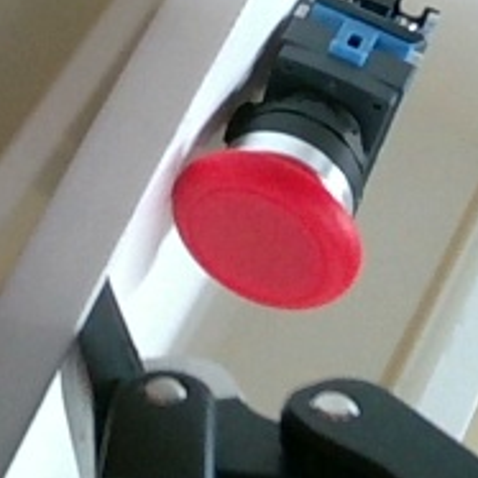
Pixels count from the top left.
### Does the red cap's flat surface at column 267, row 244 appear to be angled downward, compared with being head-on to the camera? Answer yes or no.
Yes

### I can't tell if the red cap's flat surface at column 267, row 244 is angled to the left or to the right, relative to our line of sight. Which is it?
Left

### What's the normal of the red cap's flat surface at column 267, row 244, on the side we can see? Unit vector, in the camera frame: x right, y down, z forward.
x=-0.25, y=0.75, z=-0.62

